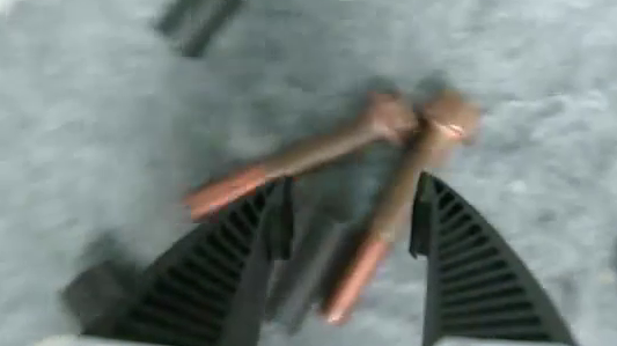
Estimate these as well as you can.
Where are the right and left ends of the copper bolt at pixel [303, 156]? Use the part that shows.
[412, 108] and [187, 207]
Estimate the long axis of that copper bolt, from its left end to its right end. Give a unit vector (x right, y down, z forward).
[0.90, -0.39, -0.20]
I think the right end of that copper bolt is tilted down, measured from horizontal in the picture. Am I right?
No
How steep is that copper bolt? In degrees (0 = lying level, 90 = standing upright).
5 deg
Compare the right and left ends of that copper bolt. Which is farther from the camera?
The left end
